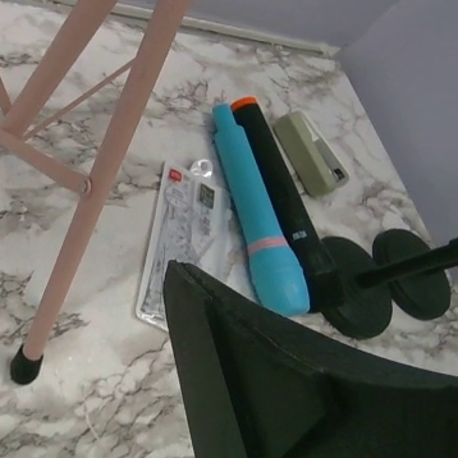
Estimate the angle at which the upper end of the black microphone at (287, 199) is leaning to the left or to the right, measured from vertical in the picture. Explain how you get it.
Ends: upper (242, 98); lower (333, 307)
Result: Left by 24 degrees
